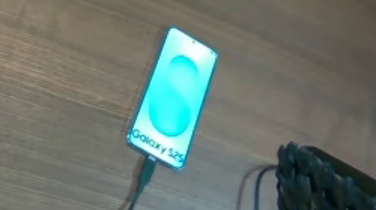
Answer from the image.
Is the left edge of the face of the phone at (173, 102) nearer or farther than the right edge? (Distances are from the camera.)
Nearer.
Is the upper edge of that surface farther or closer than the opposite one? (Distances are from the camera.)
Farther.
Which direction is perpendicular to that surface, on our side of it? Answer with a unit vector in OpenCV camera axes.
(0.55, -0.13, -0.82)
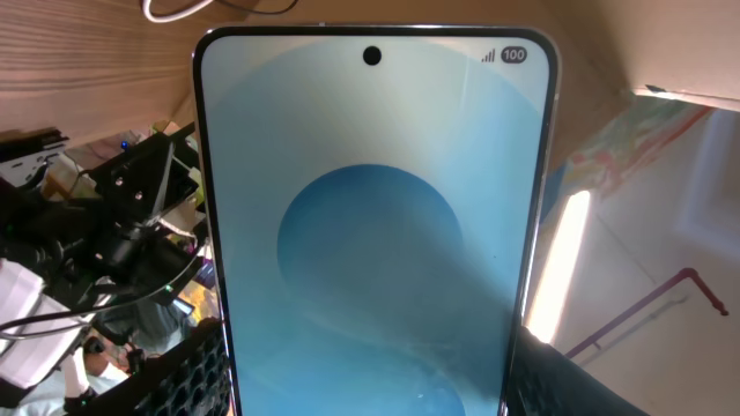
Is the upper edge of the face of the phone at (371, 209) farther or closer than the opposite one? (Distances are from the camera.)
Closer.
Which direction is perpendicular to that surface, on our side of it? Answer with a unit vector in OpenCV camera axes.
(-0.04, 0.29, -0.96)
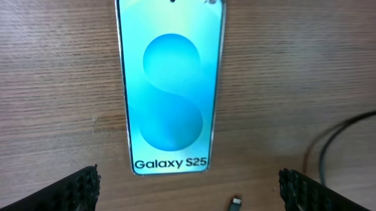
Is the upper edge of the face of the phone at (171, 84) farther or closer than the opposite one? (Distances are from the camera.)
Closer.
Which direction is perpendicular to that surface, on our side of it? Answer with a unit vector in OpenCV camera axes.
(0.15, 0.37, -0.92)
